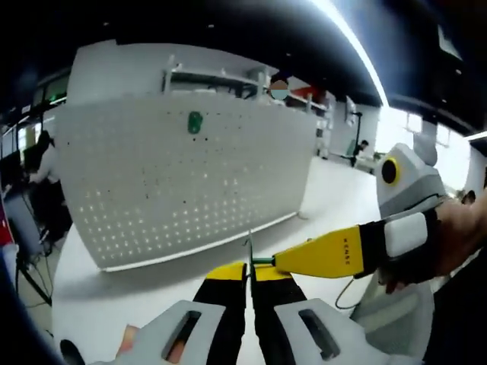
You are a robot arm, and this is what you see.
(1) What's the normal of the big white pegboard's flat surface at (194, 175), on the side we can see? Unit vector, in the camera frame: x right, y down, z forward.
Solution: [0.56, 0.34, -0.76]
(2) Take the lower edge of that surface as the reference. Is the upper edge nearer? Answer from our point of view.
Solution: Yes
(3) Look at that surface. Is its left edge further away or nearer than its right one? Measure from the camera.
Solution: Nearer
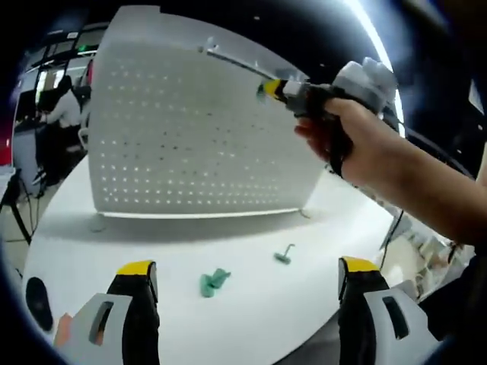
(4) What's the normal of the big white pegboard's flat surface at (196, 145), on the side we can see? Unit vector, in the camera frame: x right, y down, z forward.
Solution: [0.45, 0.49, -0.75]
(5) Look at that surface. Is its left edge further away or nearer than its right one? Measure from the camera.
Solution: Nearer
